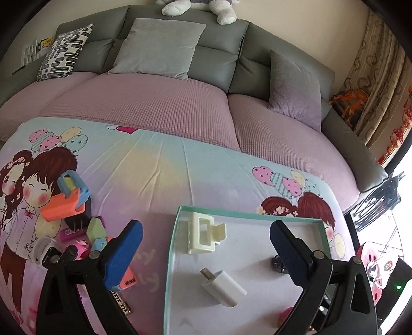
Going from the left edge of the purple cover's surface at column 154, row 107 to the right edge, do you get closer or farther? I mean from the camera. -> farther
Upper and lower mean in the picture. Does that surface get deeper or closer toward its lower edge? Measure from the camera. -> closer
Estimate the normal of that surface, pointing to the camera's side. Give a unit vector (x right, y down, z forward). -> (0.29, -0.62, -0.73)
